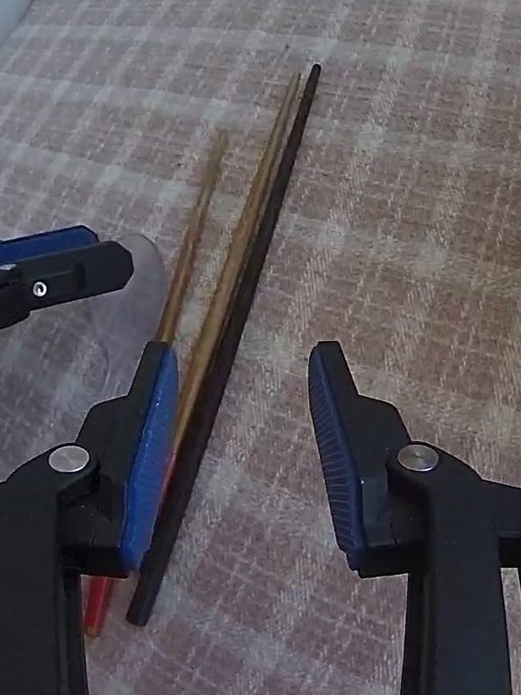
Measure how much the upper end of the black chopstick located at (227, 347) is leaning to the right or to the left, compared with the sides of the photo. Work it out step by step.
Ends: upper (317, 64); lower (133, 624)
Result: 18 deg to the right
